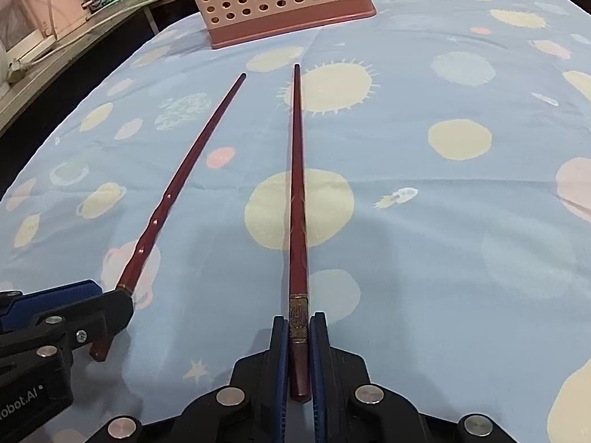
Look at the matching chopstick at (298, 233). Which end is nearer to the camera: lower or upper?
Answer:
Lower
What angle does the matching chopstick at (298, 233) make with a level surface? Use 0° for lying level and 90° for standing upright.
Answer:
1 deg
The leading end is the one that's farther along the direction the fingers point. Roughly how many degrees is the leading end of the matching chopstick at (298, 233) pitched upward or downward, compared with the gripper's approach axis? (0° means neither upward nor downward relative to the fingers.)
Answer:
Up by 37 deg
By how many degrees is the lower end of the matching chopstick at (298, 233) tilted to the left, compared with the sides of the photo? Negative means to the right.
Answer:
-1
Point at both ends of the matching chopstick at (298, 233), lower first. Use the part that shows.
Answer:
(300, 402) and (296, 64)
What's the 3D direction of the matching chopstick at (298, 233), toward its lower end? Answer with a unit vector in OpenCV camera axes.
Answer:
x=0.00, y=0.75, z=-0.66
